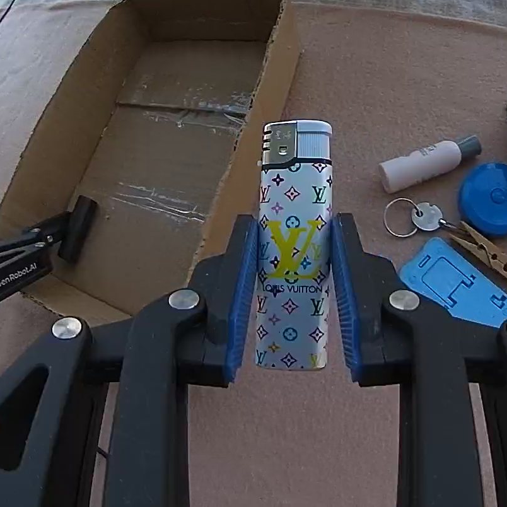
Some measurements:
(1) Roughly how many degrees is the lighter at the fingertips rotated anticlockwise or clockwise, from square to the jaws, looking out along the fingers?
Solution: 1 deg clockwise
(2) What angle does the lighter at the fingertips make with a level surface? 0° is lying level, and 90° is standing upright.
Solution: 15 deg
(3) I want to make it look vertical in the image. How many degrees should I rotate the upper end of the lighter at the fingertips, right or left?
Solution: turn it 1 deg left
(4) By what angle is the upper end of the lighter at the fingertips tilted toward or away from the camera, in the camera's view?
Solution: 1 deg toward
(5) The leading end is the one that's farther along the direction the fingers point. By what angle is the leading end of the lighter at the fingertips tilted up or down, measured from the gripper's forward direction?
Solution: 58 deg up
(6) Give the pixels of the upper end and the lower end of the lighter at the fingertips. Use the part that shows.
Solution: (296, 120) and (292, 369)
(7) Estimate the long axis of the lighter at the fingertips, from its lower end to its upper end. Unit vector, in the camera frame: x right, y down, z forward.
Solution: [0.03, -1.00, -0.03]
